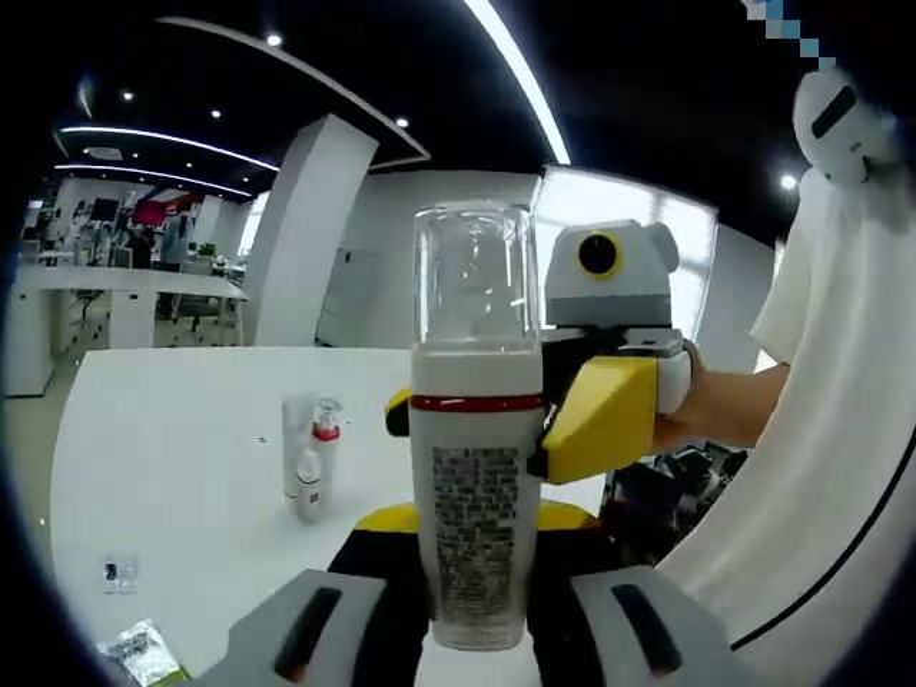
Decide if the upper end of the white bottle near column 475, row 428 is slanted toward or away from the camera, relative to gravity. Away
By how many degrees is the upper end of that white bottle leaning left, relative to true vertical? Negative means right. 20
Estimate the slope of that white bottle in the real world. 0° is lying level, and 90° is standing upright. 69 deg
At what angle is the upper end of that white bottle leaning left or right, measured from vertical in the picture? 1 deg left
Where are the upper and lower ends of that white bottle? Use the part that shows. column 472, row 202 and column 477, row 650
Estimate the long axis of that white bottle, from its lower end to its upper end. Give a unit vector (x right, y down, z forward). (-0.01, -1.00, 0.08)
